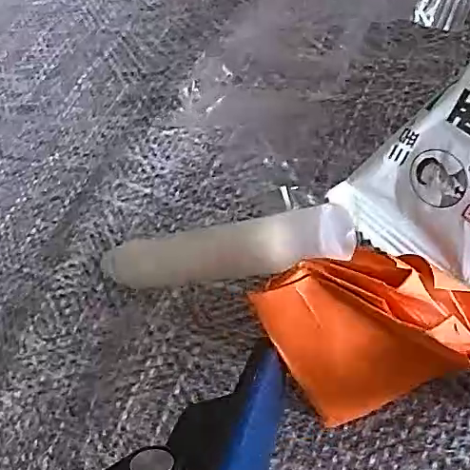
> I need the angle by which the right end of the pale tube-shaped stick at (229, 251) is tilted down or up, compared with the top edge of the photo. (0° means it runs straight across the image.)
11° up
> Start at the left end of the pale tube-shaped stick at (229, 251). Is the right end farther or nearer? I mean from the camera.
nearer
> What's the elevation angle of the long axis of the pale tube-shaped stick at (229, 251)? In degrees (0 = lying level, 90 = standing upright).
17°
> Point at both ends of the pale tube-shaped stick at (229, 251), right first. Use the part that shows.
(355, 227) and (104, 275)
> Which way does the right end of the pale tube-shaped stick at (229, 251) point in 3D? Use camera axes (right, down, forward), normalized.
(0.77, -0.16, -0.62)
